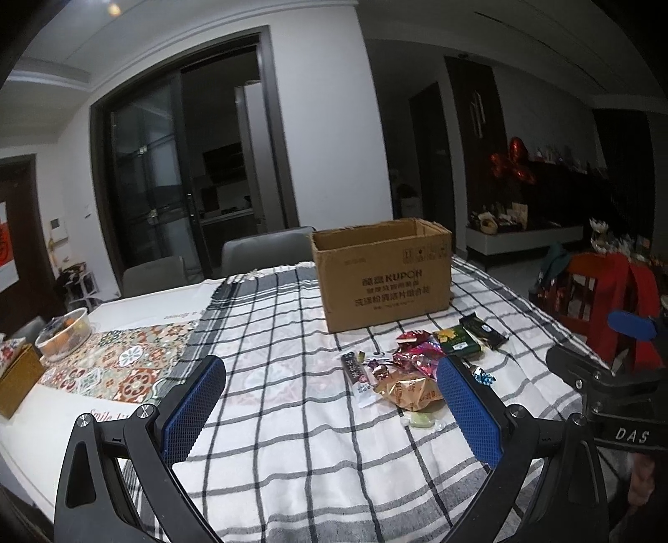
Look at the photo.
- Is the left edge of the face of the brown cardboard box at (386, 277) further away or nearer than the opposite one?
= Nearer.
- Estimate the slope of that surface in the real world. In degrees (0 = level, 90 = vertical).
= 88 degrees.
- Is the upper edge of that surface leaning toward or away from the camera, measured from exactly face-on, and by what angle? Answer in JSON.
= {"direction": "toward", "degrees": 24}
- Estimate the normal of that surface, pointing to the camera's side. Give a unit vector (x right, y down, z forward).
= x=0.11, y=0.36, z=-0.92
